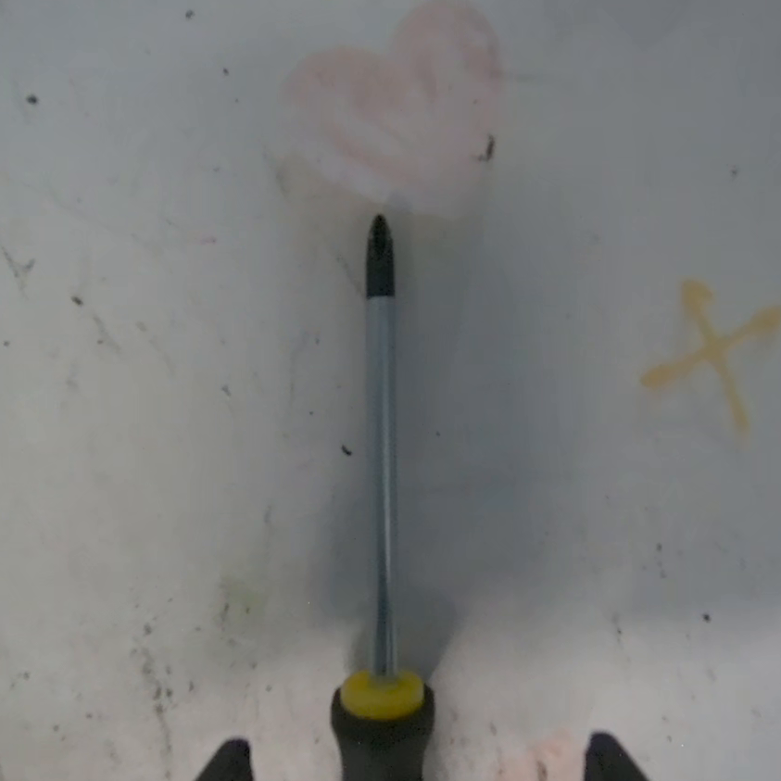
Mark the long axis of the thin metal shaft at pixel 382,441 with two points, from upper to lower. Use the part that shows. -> 378,216 and 386,676
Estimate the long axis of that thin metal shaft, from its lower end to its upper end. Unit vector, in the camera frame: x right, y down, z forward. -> (-0.02, -1.00, -0.10)
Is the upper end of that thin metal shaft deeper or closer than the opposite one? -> Closer.
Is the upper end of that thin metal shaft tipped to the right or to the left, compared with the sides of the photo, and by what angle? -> 1° to the left.
